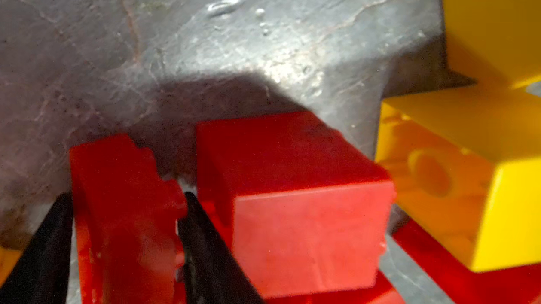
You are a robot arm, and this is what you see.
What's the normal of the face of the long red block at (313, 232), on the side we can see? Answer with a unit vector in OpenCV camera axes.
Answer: x=0.43, y=0.51, z=-0.74
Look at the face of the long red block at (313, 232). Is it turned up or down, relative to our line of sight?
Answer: Down
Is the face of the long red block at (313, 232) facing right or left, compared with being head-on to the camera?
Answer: Right
